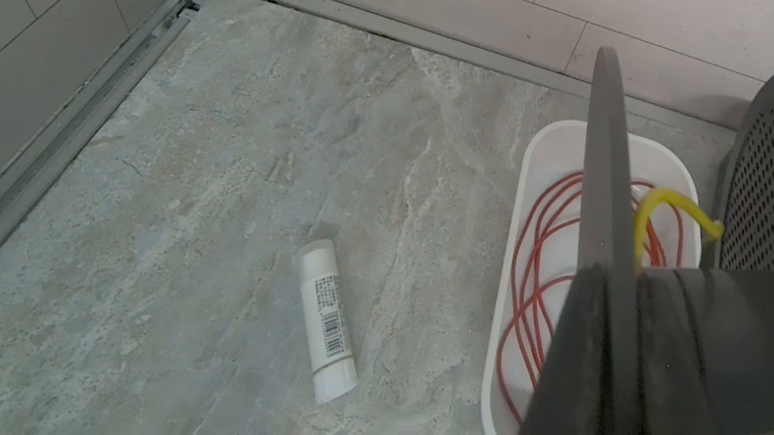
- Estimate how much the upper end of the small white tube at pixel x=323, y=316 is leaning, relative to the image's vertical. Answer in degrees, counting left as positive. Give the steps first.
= Ends: upper x=311, y=242; lower x=336, y=397
Result: 9
